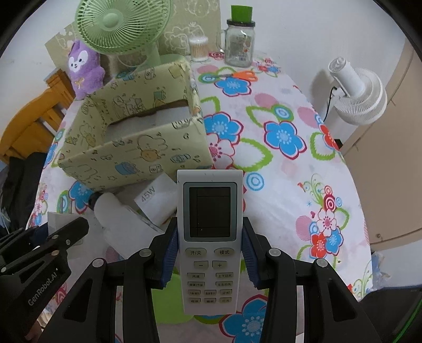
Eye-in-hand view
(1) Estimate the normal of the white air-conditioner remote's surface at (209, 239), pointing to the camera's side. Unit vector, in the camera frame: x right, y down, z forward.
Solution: (0.03, -0.11, -0.99)
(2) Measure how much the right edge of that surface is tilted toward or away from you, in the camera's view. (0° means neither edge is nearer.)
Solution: Away by 1°.
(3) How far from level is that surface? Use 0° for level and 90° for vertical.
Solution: 21°.
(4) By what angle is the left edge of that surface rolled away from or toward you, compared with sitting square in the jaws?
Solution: Toward by 1°.
